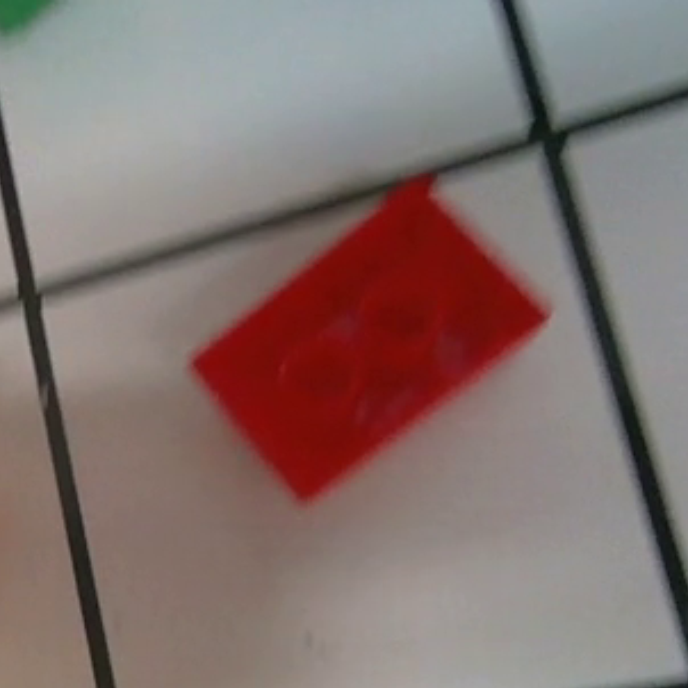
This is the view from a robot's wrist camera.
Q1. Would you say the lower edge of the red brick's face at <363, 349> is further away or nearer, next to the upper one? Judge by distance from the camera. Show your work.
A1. Normal (right, down, forward): (0.00, -0.29, -0.96)
Result: nearer

